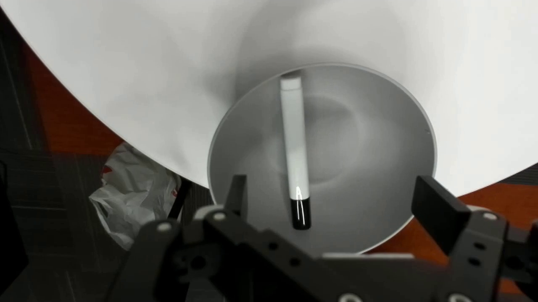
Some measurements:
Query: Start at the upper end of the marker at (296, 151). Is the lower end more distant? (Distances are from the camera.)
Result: Yes
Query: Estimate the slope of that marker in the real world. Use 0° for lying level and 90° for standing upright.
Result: 1 degree
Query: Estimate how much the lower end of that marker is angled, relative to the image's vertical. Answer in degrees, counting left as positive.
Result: -5
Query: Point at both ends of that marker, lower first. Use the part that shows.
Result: (302, 230) and (290, 73)
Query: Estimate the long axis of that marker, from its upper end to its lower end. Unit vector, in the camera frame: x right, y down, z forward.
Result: x=0.11, y=0.90, z=0.43
